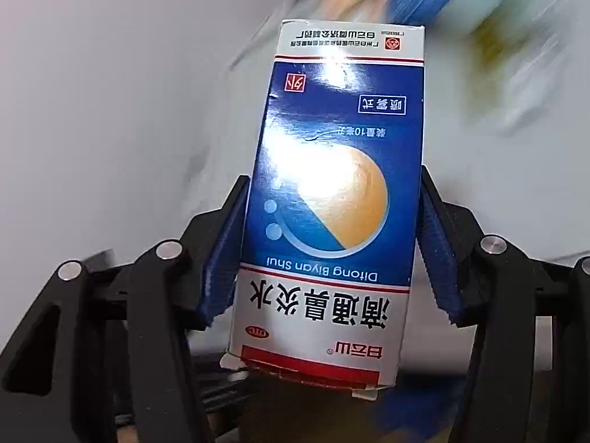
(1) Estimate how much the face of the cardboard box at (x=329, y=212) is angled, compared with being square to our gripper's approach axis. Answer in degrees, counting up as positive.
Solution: 42
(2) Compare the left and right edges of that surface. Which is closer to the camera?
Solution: the right edge
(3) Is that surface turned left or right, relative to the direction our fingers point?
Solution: left
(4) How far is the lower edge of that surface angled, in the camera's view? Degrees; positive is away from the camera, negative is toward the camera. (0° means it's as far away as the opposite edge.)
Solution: -7
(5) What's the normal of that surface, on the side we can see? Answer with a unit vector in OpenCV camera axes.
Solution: x=-0.25, y=-0.11, z=-0.96
